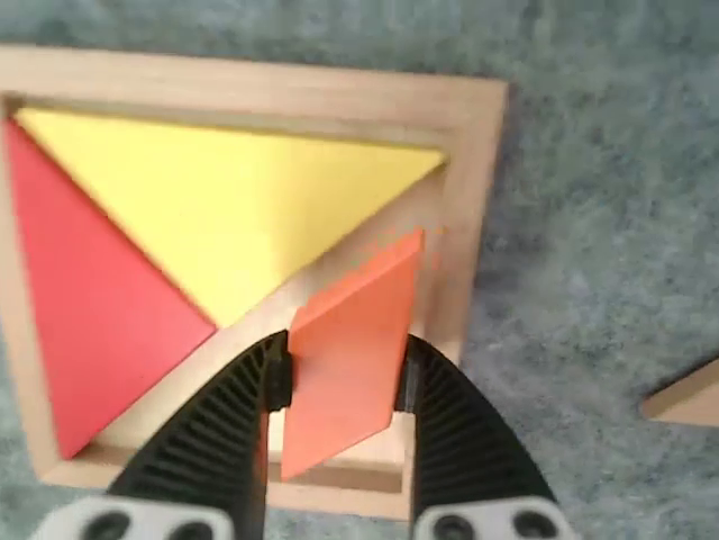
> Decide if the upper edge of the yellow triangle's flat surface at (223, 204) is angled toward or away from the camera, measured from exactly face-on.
Toward.
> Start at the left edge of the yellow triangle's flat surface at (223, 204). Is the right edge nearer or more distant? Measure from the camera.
Nearer.
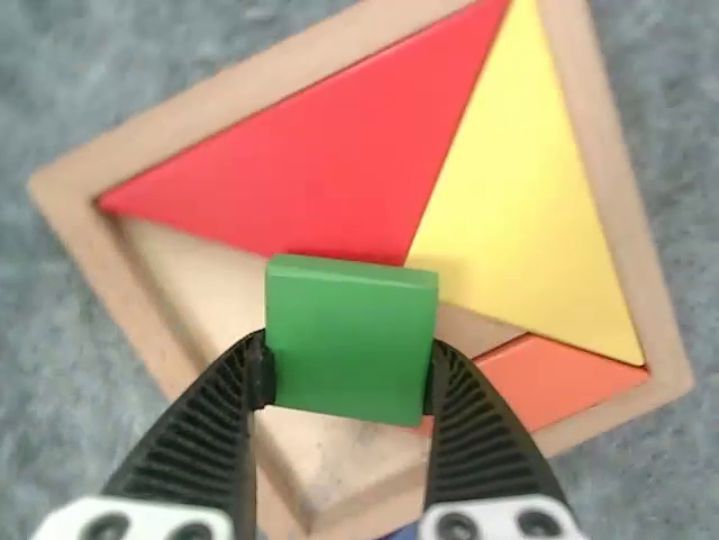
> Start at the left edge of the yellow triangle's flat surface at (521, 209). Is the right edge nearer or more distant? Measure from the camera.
More distant.
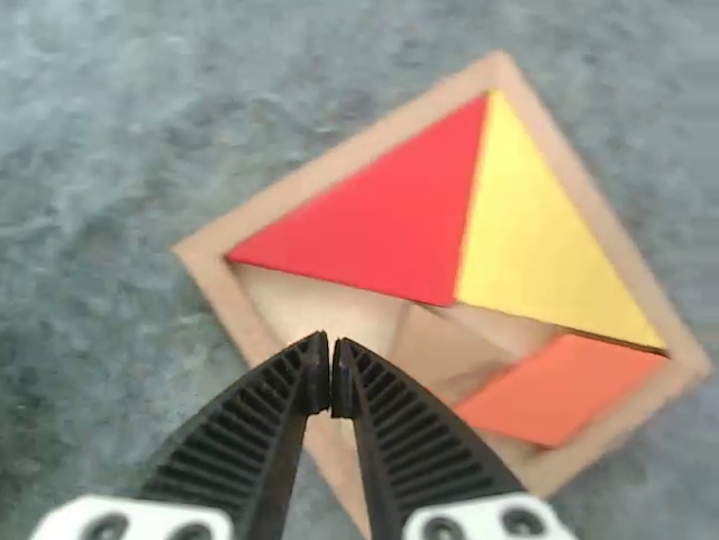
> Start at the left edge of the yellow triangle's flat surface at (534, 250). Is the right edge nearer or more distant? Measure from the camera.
More distant.
